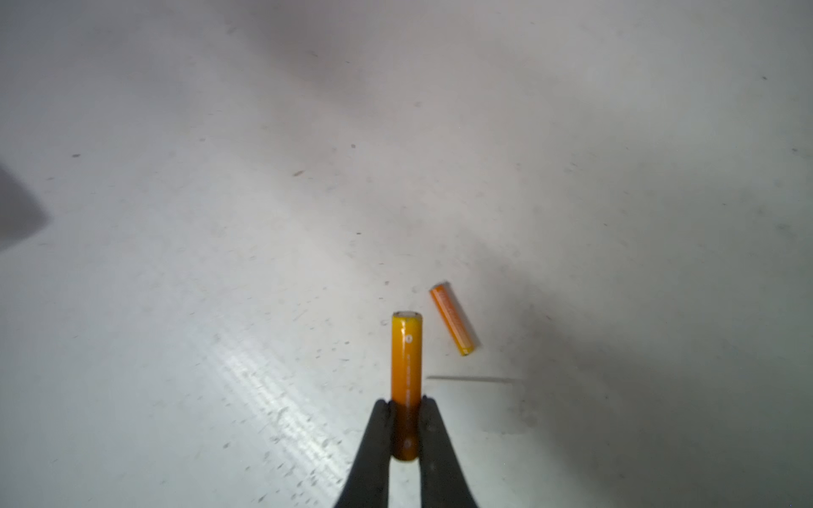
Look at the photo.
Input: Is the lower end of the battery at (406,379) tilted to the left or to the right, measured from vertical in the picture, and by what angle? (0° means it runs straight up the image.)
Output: Left by 1 deg
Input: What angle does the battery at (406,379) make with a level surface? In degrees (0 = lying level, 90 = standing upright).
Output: 9 deg
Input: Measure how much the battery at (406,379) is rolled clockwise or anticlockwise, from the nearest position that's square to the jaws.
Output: Clockwise by 2 deg
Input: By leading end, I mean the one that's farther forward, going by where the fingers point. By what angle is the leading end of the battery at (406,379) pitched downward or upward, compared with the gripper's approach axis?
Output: Up by 58 deg
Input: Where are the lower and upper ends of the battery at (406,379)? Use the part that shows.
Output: (405,460) and (407,311)
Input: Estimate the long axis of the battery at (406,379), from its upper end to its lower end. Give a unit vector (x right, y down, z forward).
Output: x=-0.02, y=1.00, z=-0.08
